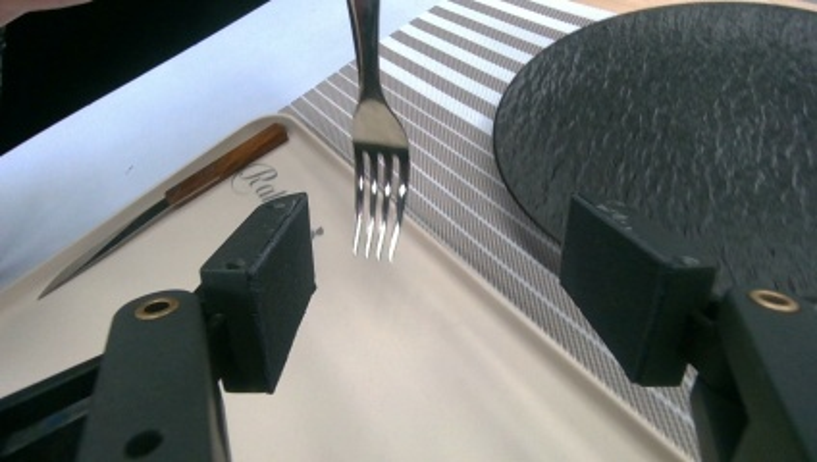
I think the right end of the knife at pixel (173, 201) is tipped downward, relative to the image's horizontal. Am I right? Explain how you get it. Ends: right (283, 127); left (35, 294)
Result: no
